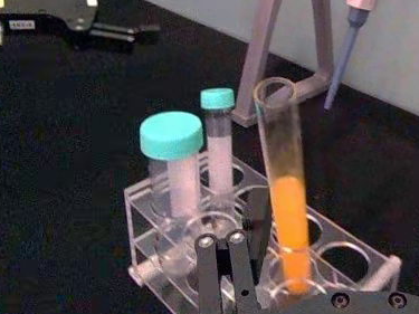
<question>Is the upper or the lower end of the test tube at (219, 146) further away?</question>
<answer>lower</answer>
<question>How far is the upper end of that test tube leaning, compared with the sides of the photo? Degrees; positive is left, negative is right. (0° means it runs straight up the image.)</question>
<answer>1</answer>
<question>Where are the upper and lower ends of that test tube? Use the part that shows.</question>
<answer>(218, 89) and (220, 206)</answer>
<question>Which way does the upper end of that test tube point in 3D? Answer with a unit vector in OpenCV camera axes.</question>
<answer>(-0.05, -0.95, -0.29)</answer>
